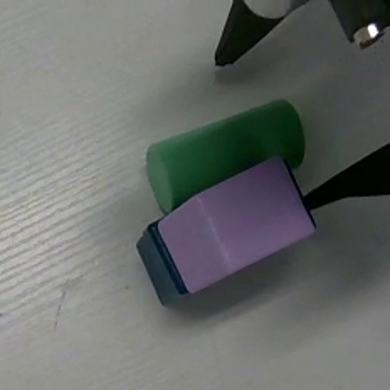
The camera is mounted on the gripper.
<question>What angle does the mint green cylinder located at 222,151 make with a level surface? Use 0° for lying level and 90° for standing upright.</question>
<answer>1°.</answer>
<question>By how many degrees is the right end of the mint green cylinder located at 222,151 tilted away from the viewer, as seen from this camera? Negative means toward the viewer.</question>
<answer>23</answer>
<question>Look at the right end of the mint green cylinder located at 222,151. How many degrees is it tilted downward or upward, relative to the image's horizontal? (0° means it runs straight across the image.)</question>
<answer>23° upward.</answer>
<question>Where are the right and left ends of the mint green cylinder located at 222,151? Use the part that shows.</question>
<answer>300,118 and 150,182</answer>
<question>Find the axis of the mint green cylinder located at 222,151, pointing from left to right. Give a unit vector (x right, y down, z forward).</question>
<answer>(0.88, -0.35, 0.34)</answer>
